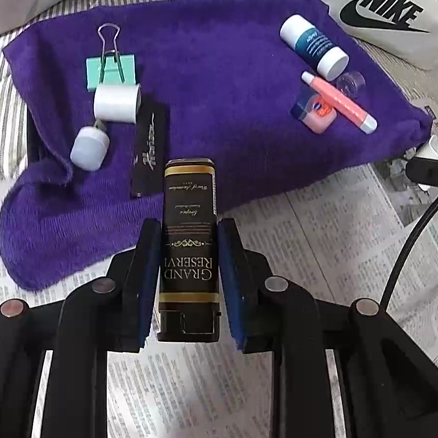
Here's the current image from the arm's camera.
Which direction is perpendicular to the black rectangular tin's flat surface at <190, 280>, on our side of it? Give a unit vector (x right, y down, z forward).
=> x=0.09, y=-0.20, z=-0.98
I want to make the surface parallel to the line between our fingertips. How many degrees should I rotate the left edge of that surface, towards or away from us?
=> turn it towards us by 1°
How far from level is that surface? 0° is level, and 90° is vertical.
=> 12°
